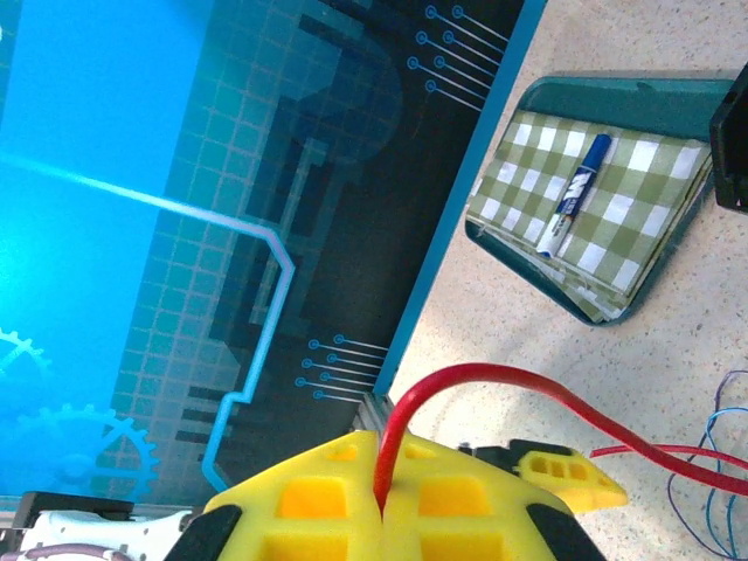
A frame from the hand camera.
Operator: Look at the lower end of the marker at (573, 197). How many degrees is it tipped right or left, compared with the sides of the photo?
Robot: 27 degrees left.
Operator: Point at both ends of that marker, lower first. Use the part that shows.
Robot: (543, 255) and (606, 134)
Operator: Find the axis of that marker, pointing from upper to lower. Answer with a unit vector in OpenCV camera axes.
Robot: [-0.38, 0.89, 0.25]
